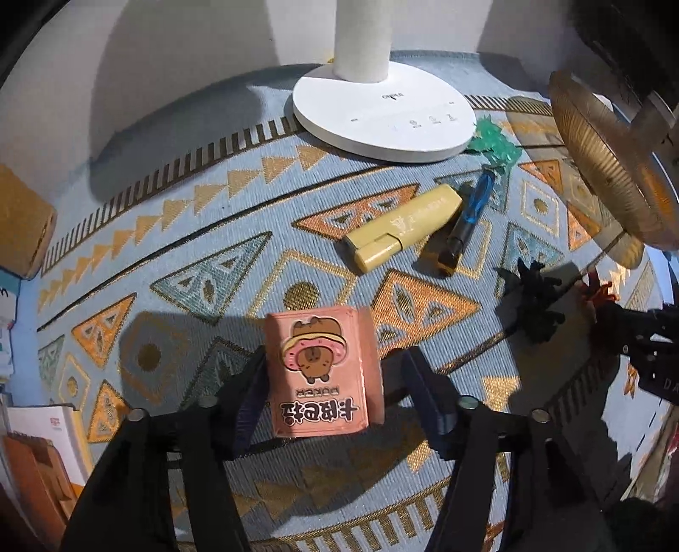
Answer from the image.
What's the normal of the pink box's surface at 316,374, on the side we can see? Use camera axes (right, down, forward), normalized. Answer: (-0.03, -0.28, -0.96)
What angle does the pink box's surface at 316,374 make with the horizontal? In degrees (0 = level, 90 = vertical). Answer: 5°.
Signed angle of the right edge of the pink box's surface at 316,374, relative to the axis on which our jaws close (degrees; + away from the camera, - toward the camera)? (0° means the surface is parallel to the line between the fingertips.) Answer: -3
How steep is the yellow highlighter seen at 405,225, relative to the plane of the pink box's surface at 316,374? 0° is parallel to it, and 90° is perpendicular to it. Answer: 4°.
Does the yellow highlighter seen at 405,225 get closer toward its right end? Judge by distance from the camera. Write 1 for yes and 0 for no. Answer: 0
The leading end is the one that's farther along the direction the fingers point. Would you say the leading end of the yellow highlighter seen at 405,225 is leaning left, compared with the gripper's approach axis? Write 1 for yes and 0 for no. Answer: 0
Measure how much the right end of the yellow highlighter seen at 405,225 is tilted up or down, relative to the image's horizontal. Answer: 31° up.
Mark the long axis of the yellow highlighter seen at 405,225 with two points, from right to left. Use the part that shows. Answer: 458,194 and 352,257
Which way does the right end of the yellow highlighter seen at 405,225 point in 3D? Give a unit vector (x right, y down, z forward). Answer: (0.83, -0.52, 0.19)
